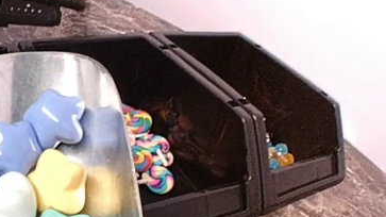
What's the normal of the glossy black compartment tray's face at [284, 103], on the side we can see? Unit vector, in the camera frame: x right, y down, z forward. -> (-0.77, 0.09, -0.63)
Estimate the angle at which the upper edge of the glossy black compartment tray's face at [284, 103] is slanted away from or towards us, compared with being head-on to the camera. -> 5 degrees towards us
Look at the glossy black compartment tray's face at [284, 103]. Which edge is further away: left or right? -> The left edge
